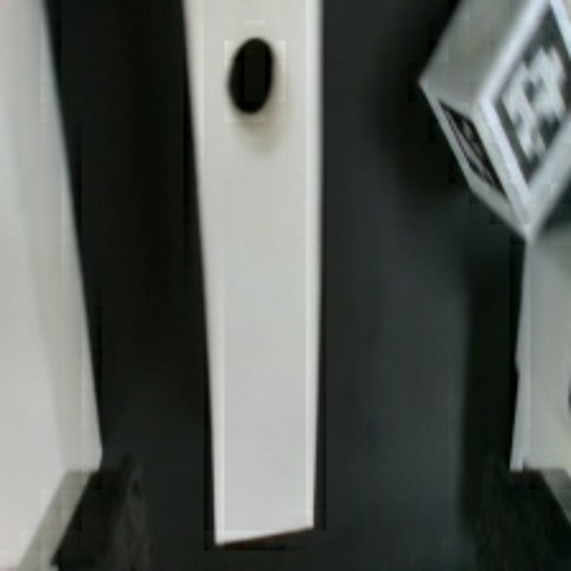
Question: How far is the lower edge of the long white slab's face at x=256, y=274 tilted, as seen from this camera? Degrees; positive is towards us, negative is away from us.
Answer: -21

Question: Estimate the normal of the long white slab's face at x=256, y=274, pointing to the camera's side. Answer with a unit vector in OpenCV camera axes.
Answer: (0.15, 0.37, -0.92)

